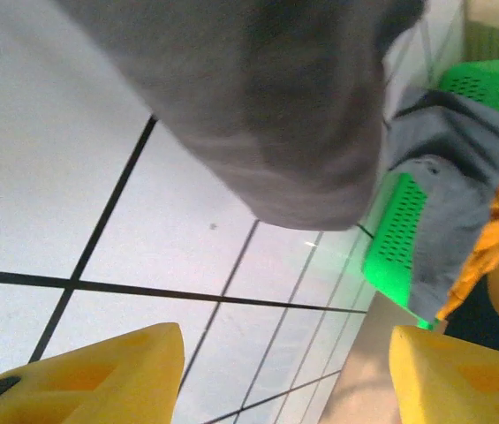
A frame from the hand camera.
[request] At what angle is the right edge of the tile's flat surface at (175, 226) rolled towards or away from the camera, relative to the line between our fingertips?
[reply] away by 52°
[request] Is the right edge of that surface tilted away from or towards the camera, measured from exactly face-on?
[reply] away
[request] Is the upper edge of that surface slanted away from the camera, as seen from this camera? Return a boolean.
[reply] false
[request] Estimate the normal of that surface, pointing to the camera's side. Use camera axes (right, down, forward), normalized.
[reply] (0.74, 0.33, -0.59)
